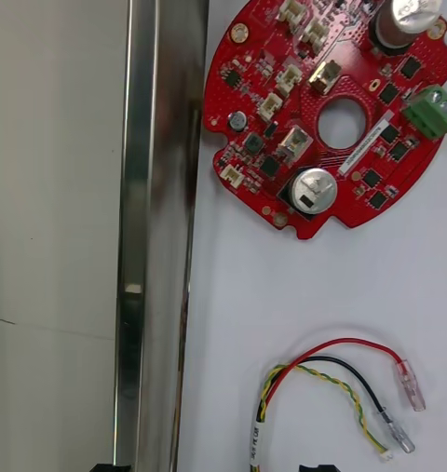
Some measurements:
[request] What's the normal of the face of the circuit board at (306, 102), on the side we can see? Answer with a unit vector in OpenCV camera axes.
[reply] [-0.04, 0.14, -0.99]
